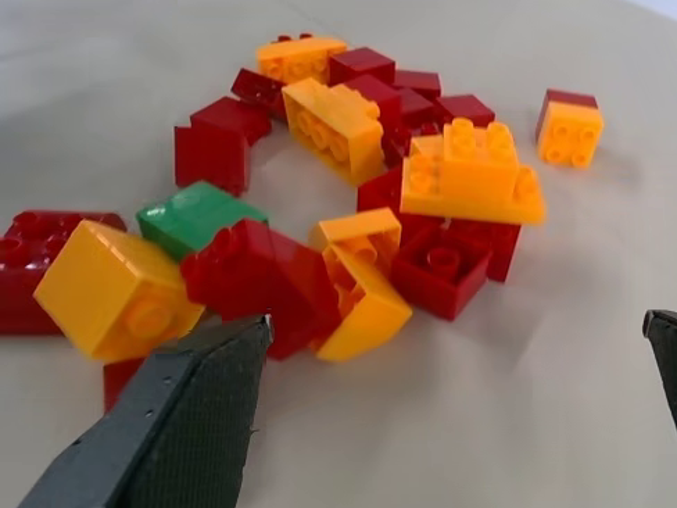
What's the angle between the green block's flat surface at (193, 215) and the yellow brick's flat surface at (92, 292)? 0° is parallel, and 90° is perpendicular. 44 deg
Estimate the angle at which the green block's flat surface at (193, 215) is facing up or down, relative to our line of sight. 55 deg up
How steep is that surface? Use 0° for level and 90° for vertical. 4 deg
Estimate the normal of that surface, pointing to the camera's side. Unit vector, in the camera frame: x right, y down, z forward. x=0.04, y=-0.78, z=-0.63
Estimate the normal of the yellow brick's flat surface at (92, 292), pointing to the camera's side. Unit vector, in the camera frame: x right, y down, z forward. x=-0.46, y=-0.26, z=-0.85
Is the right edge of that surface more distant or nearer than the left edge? nearer
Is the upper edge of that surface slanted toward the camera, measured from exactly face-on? no
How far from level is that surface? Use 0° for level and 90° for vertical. 41 deg
